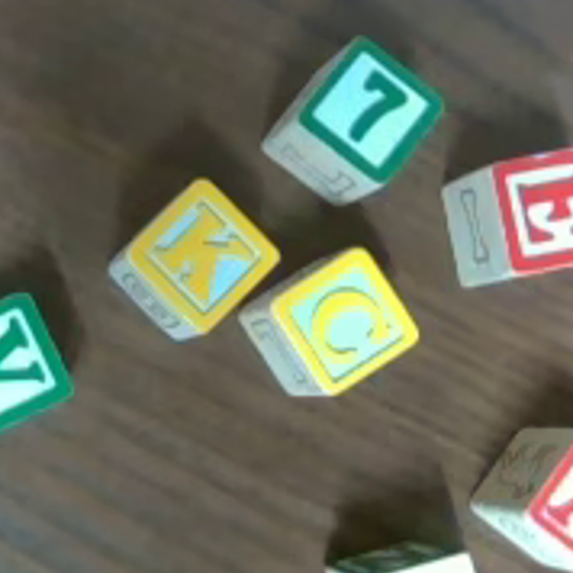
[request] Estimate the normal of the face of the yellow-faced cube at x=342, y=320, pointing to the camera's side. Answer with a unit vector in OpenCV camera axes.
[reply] (0.31, -0.08, -0.95)
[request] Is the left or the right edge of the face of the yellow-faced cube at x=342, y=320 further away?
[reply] Right
